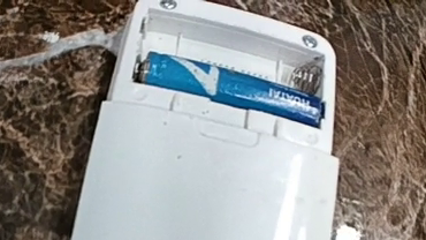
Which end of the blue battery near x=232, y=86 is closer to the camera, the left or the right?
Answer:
Left.
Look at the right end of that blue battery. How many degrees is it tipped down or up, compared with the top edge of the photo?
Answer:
Down by 15 degrees.
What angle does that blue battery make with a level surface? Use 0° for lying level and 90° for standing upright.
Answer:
0 degrees.
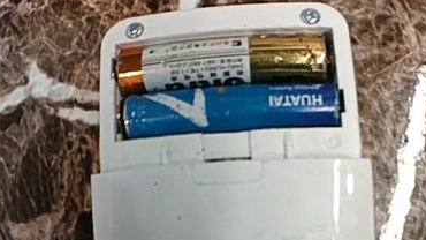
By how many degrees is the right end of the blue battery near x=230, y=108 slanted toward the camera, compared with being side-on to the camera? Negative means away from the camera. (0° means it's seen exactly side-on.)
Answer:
5
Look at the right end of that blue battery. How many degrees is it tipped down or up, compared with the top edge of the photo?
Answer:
Up by 3 degrees.
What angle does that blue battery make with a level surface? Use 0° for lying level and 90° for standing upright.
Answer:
1 degree.
